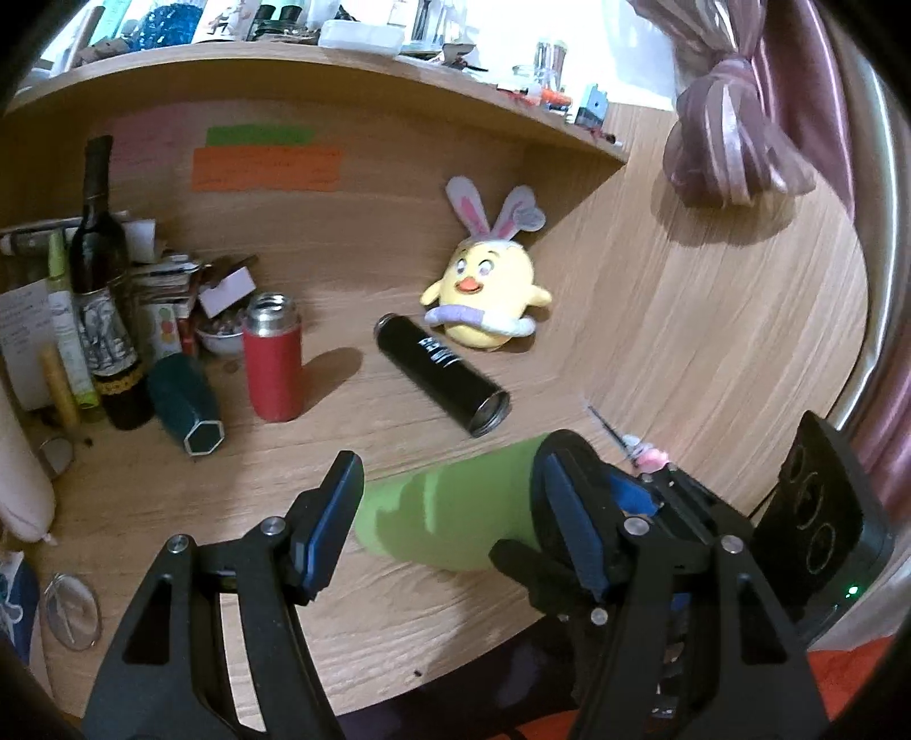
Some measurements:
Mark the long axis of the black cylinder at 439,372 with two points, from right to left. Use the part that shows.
499,425 and 379,318
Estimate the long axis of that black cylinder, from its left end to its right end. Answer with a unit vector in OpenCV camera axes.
(0.64, 0.56, -0.53)
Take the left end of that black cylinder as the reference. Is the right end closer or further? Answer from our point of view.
Closer.
